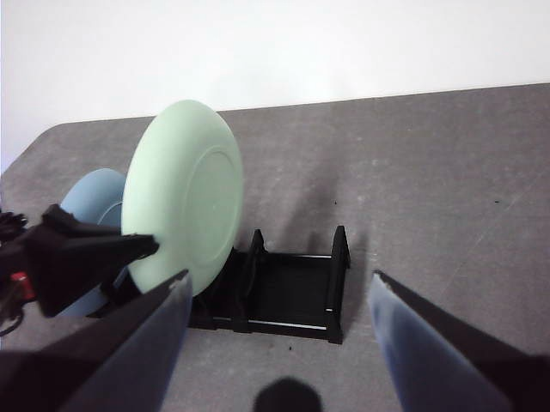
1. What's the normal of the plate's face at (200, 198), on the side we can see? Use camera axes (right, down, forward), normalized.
x=0.93, y=0.14, z=-0.34
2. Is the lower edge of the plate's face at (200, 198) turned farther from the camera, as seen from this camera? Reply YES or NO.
YES
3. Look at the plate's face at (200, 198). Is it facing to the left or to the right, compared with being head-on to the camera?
To the right.
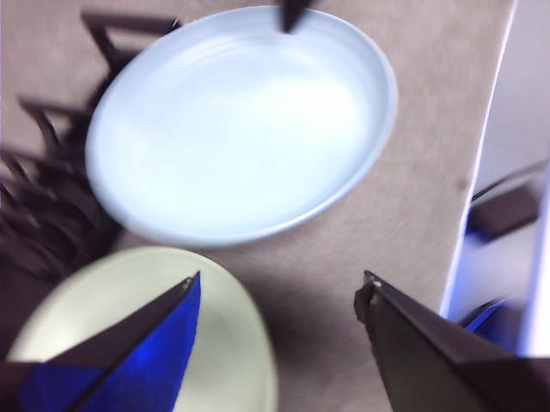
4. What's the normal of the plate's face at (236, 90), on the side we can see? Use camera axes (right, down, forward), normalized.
x=0.01, y=-0.26, z=-0.97
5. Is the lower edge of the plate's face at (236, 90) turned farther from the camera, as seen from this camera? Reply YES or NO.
NO
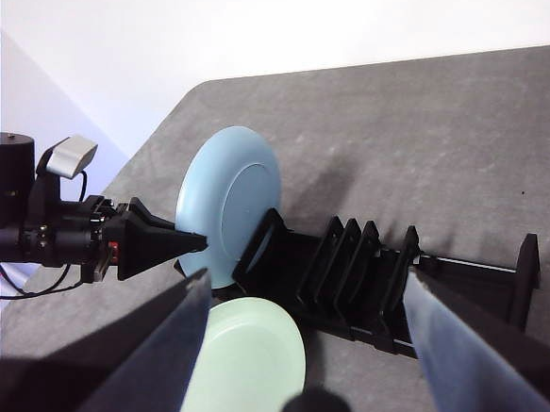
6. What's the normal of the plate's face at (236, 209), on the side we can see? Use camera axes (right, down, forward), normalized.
x=0.83, y=0.20, z=-0.52
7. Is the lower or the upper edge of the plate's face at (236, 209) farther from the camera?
The lower edge.
